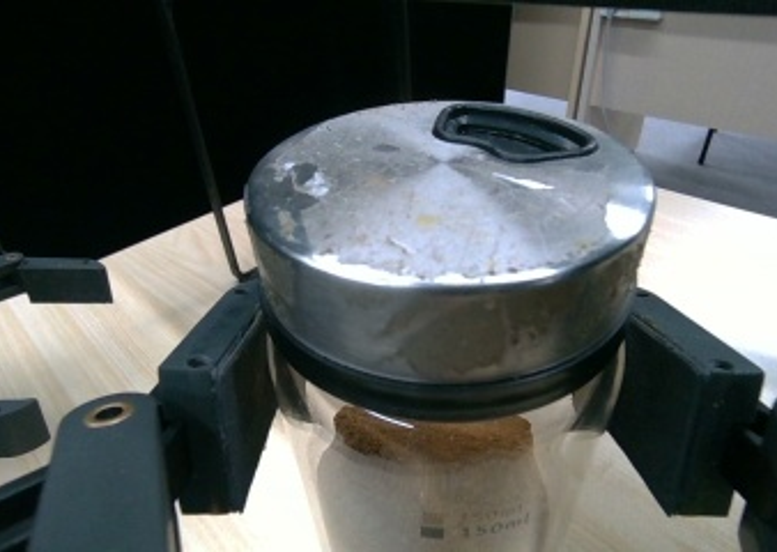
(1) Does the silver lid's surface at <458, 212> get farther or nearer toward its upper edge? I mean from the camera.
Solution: farther
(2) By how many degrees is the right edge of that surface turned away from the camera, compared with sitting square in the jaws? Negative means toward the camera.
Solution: -2
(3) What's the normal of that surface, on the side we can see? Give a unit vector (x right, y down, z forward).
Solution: (-0.03, -0.76, -0.65)
